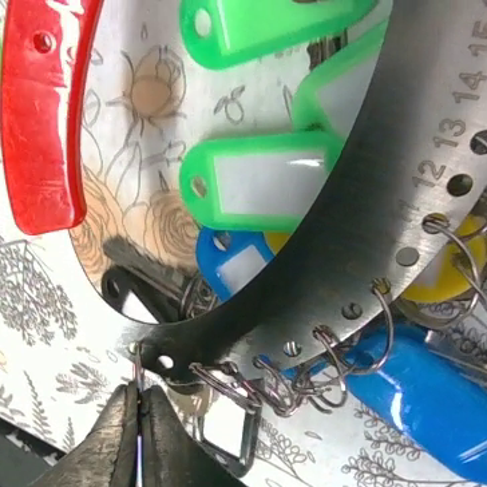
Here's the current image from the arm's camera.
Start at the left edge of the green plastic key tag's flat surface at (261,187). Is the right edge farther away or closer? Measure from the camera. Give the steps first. Normal (right, down, forward): [-0.47, 0.26, -0.84]
Result: Closer
